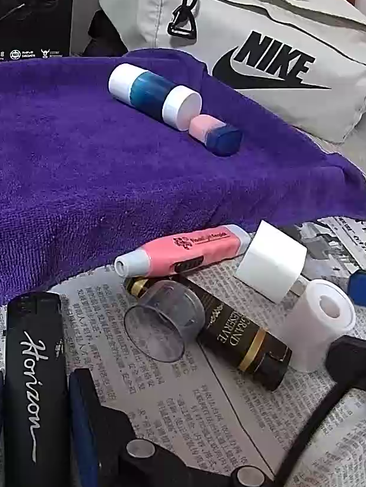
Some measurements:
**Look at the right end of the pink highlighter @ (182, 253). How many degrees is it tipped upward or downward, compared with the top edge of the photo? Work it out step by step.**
Ends: right (250, 235); left (114, 270)
Result: Upward by 15 degrees

